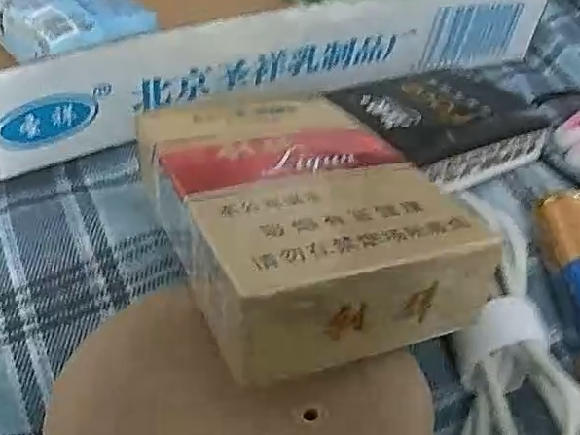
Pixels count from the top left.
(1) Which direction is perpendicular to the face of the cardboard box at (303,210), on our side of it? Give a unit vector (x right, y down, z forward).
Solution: (0.08, -0.84, -0.54)
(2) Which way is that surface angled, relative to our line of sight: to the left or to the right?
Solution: Right
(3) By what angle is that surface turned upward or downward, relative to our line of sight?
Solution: Up by 58 degrees
